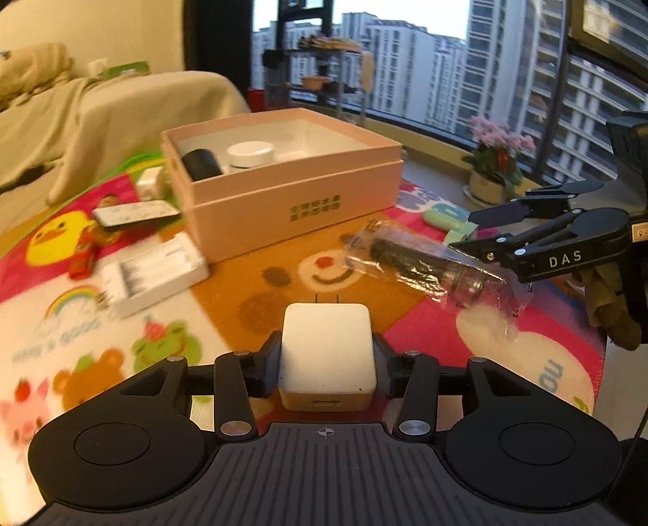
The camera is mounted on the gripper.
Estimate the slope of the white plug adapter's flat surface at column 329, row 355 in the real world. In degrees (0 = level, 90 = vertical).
8 deg
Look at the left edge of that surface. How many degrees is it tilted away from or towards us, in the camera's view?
Towards by 1 deg
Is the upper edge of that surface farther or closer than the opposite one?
Farther
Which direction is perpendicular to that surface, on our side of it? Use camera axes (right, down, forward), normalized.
(-0.01, -0.68, -0.74)
